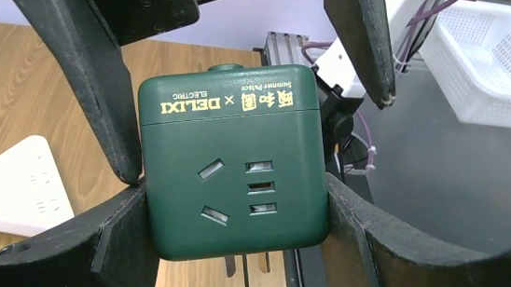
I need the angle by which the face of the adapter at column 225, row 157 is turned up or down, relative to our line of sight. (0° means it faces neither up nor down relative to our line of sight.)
Down by 3 degrees.
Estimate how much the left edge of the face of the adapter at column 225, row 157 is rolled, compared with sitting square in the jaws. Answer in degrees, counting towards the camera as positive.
4
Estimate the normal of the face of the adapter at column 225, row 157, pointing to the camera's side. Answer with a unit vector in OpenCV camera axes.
x=0.07, y=0.02, z=-1.00
